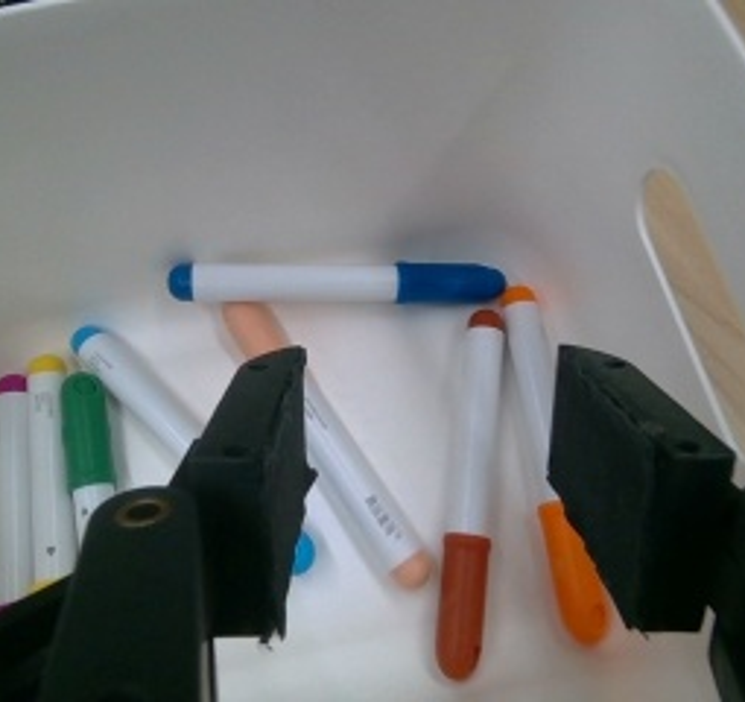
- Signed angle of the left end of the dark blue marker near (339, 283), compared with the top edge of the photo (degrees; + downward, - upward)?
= -1
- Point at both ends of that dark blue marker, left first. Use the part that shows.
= (168, 281) and (506, 285)
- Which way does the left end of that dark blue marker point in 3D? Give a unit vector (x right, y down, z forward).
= (-1.00, -0.01, -0.02)
